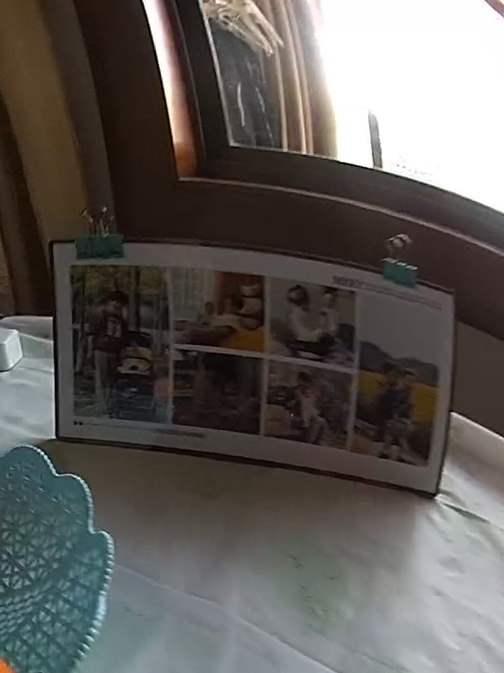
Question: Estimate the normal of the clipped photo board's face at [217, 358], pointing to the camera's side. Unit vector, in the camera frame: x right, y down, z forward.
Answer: [0.10, 0.00, -0.99]

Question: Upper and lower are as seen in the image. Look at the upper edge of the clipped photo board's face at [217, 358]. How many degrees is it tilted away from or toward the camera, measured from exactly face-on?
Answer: 3° toward

